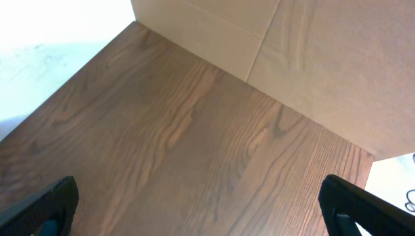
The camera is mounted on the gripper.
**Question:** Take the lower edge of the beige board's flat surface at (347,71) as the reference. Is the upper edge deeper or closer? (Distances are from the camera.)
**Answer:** closer

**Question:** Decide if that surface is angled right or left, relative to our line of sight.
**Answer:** left

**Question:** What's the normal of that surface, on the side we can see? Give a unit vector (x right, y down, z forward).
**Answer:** (-0.54, 0.76, -0.36)

